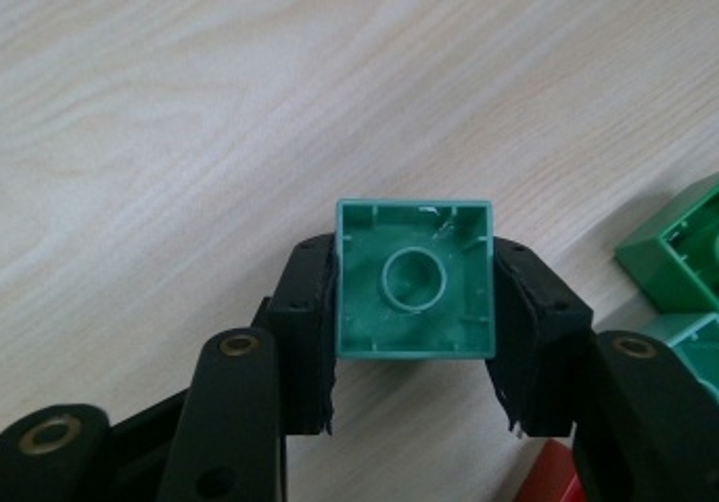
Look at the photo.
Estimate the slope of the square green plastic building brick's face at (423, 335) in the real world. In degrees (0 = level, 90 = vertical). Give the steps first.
Normal (right, down, forward): x=0.02, y=-0.24, z=-0.97
Up: x=-0.01, y=-0.16, z=-0.99
Result: 5 degrees.
